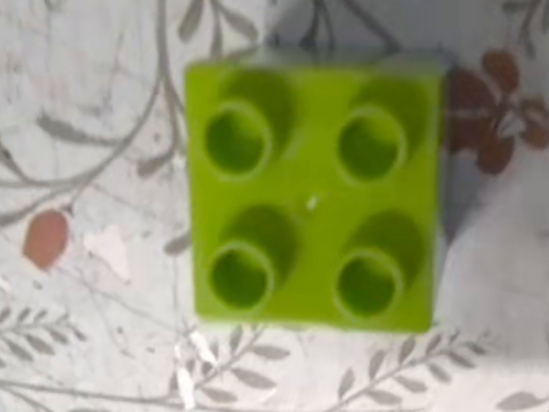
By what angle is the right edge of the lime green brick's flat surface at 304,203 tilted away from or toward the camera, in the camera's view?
10° toward
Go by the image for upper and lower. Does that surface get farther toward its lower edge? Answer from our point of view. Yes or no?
yes
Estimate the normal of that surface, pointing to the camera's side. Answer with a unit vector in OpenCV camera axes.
x=-0.20, y=0.24, z=-0.95
